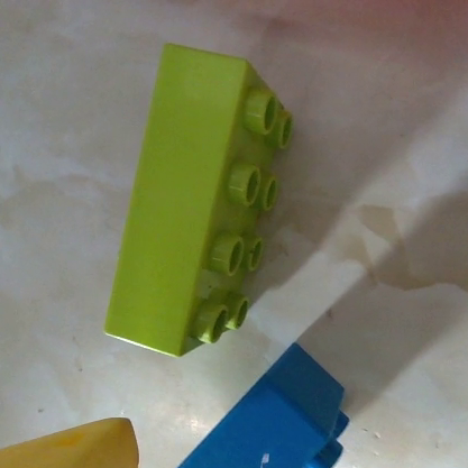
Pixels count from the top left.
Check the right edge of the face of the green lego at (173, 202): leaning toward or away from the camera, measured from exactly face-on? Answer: Toward
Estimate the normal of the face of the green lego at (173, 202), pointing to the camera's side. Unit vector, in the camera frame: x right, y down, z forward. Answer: x=-0.37, y=-0.02, z=-0.93
